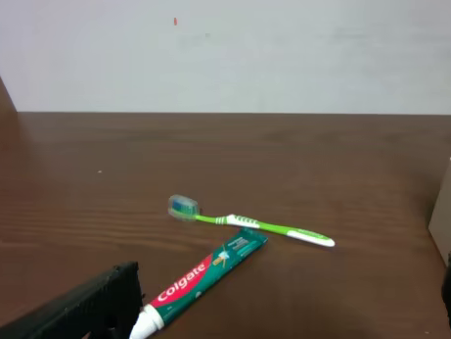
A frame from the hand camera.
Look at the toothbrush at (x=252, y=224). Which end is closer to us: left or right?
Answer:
Right.
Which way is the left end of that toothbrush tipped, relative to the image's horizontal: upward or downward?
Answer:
Up.
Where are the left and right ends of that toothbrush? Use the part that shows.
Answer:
(x=167, y=208) and (x=335, y=240)
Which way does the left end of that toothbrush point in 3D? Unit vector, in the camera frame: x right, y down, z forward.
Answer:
[-0.92, -0.15, 0.37]
